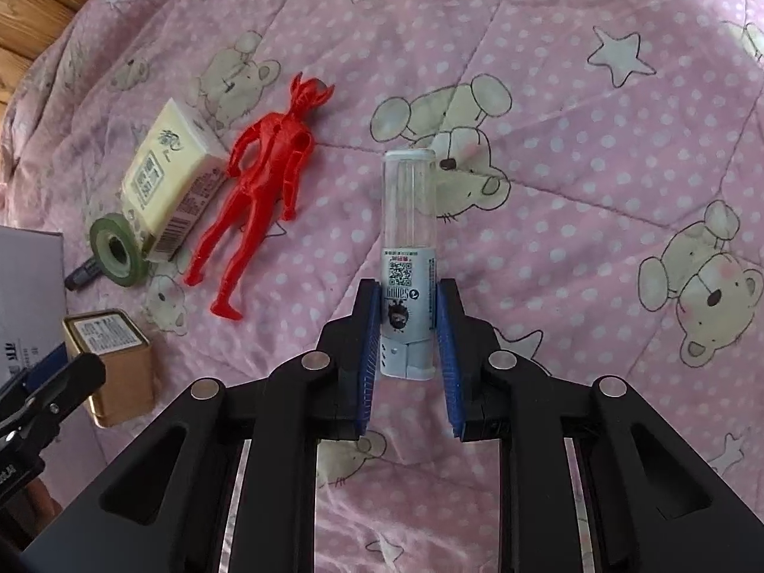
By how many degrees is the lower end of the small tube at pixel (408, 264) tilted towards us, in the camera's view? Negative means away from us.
4
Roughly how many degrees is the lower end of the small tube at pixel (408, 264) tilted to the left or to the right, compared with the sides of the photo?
right by 1 degree
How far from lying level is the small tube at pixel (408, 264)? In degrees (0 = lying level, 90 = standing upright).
6 degrees
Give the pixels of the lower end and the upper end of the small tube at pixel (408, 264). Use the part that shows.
(410, 380) and (406, 149)
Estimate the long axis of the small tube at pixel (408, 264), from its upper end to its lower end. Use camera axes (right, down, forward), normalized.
x=0.01, y=1.00, z=-0.01
